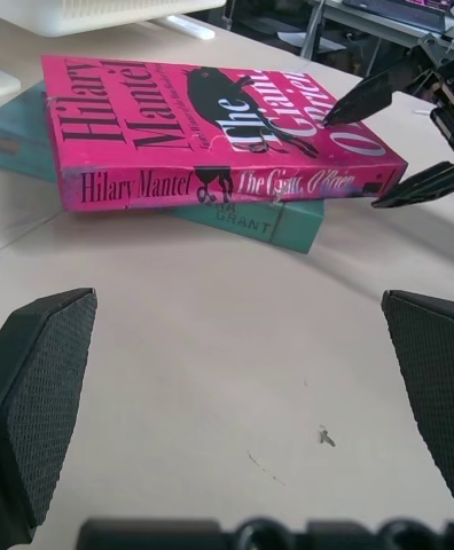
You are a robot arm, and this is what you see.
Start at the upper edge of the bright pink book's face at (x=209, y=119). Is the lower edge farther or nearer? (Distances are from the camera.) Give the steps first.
Normal (right, down, forward): [0.23, -0.71, -0.67]
Result: nearer

